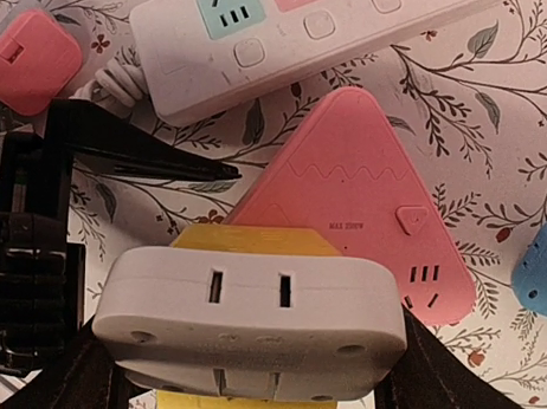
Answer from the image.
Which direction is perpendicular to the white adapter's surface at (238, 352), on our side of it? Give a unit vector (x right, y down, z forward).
x=-0.01, y=0.70, z=-0.71
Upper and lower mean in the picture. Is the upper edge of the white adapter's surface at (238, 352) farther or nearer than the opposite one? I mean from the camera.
Nearer
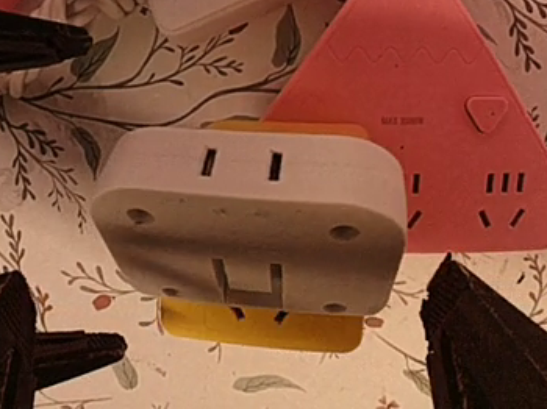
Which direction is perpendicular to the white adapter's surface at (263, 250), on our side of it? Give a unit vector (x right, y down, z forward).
x=-0.12, y=0.82, z=-0.56
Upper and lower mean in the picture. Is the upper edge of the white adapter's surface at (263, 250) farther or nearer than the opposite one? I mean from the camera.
Nearer
